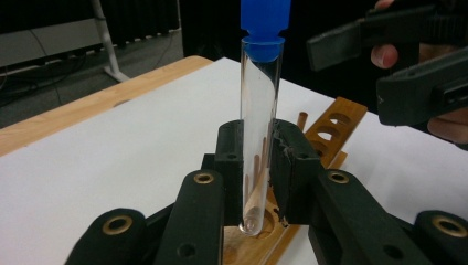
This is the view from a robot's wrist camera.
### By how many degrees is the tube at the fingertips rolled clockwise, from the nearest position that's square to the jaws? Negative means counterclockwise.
0

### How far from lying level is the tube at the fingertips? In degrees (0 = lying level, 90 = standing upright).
78 degrees.

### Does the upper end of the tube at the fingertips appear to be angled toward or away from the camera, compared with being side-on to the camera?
Toward.

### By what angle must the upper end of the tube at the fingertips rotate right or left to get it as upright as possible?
Turn it right by 5 degrees.

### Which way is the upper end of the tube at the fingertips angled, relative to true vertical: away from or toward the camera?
Away.

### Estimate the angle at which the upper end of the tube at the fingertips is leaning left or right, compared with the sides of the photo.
Right by 3 degrees.

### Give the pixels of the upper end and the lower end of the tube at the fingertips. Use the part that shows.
x=262, y=37 and x=252, y=235

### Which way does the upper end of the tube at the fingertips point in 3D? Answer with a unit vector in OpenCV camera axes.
(-0.01, -0.88, -0.48)

